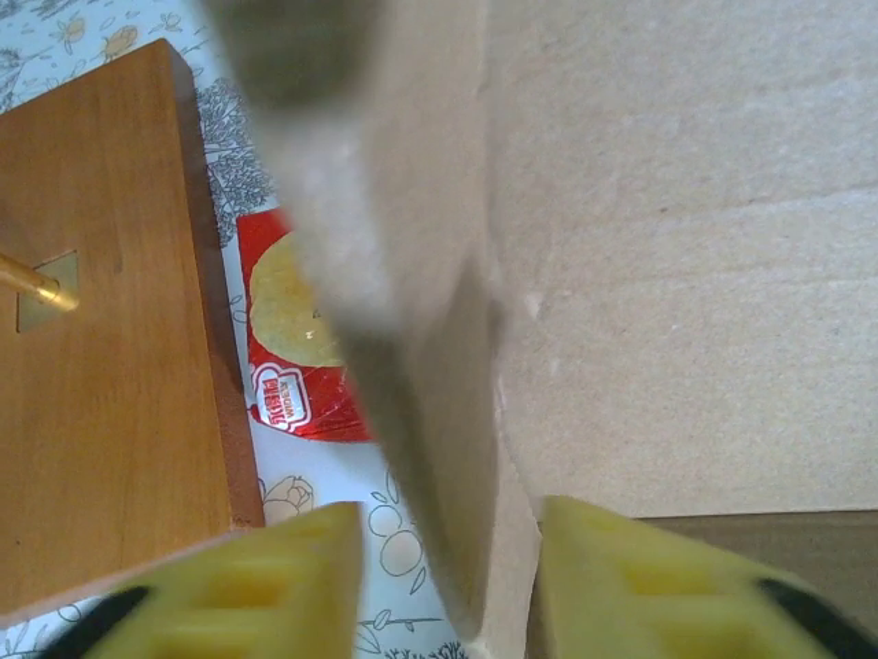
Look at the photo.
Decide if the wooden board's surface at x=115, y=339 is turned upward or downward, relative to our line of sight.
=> Upward.
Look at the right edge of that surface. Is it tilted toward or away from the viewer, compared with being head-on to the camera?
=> Toward the viewer.
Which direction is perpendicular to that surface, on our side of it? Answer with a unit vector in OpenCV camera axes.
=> x=-0.24, y=-0.35, z=-0.91
